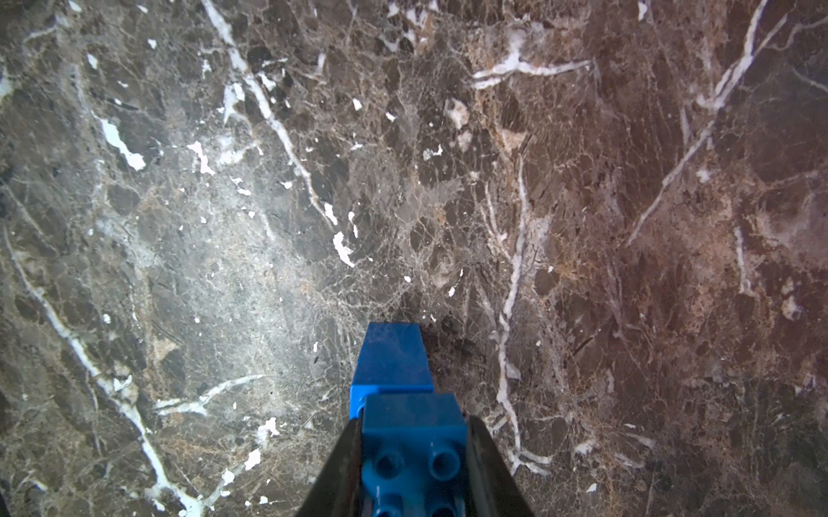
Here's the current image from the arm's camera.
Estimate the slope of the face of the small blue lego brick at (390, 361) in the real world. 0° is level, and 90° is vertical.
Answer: 90°.
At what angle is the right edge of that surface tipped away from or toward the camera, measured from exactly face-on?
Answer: 2° away.
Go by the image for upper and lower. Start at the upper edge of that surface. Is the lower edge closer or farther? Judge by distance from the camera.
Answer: Closer.
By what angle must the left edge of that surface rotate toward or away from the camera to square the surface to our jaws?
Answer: Turn it 2° away from the camera.
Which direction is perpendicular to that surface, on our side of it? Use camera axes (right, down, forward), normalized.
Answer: [0.03, -0.99, -0.10]
